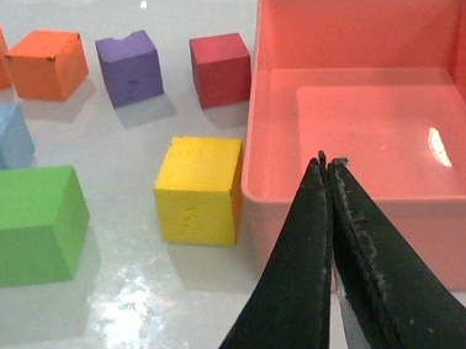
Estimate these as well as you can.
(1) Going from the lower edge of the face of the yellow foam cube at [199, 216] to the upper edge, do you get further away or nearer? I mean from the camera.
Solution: Nearer.
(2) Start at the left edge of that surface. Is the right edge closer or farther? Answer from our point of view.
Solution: Closer.
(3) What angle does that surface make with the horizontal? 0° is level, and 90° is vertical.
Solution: 90°.
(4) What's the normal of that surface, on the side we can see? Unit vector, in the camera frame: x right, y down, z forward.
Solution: x=-0.17, y=0.69, z=-0.70
